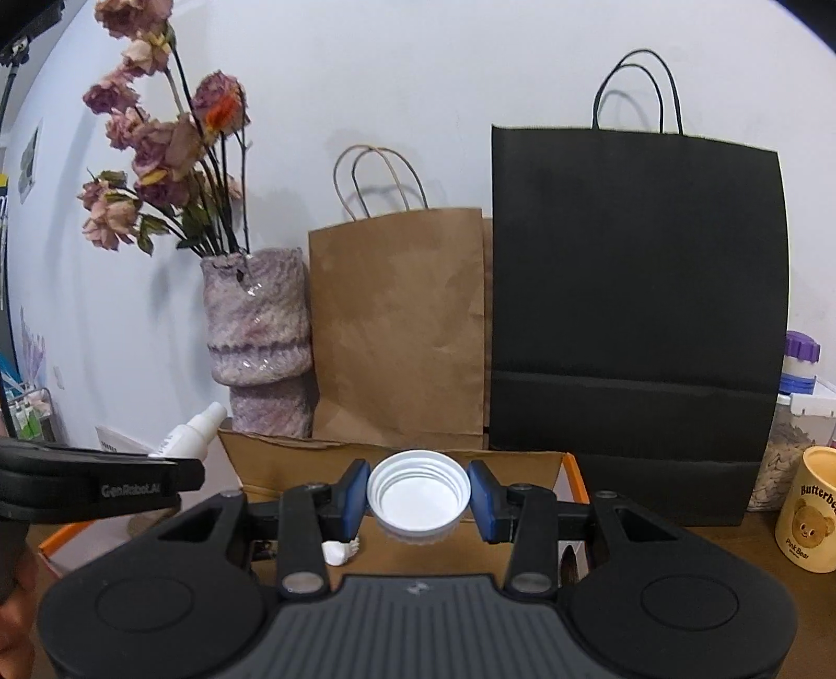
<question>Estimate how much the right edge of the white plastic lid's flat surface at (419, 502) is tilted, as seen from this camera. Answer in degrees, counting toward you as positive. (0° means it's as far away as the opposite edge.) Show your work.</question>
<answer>Normal (right, down, forward): (-0.02, -0.83, -0.55)
Result: 1</answer>
